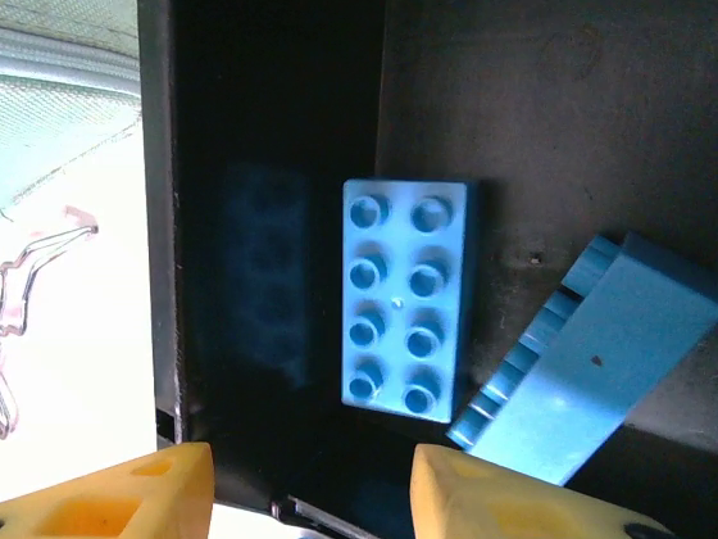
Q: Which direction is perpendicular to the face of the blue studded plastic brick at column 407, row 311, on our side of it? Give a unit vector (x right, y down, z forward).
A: (-0.36, 0.19, -0.91)
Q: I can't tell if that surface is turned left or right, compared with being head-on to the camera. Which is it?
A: left
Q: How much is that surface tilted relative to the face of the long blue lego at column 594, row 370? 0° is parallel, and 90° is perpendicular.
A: 10°
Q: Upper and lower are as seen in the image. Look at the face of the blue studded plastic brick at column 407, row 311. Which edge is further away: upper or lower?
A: lower
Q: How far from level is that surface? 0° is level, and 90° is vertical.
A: 9°
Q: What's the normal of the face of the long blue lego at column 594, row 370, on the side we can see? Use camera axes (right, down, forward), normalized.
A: (-0.51, 0.12, -0.85)
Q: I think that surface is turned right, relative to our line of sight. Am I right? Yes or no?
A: no
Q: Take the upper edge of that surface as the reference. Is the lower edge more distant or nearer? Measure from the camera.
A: more distant
